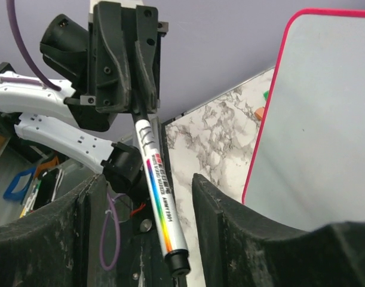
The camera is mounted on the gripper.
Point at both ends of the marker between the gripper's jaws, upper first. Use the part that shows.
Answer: (x=142, y=119) and (x=181, y=276)
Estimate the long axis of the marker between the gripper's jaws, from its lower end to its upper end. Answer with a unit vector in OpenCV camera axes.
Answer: (-0.25, -0.63, 0.73)
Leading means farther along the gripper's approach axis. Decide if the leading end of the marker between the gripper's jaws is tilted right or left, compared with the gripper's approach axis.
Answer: Left.
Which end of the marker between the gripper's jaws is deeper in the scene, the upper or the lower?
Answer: Upper.
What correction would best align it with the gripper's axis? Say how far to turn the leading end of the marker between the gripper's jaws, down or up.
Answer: Turn it up by 9°.
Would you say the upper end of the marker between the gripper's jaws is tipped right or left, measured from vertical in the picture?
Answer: Left.
